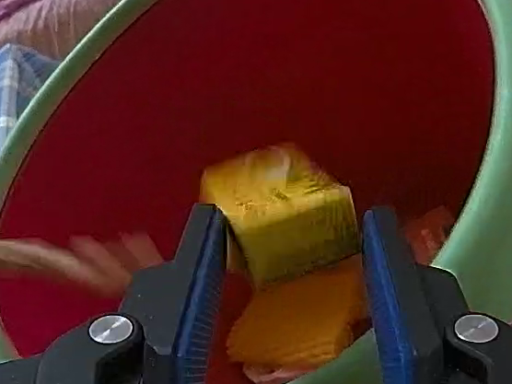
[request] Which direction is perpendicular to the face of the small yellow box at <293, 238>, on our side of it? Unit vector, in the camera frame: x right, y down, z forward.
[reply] [0.20, 0.34, -0.92]
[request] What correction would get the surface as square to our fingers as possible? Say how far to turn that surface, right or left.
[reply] turn it 15 deg left
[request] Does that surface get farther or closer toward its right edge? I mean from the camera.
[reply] farther
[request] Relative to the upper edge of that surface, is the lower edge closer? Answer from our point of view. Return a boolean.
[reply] false
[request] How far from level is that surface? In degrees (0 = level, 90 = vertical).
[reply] 71 deg
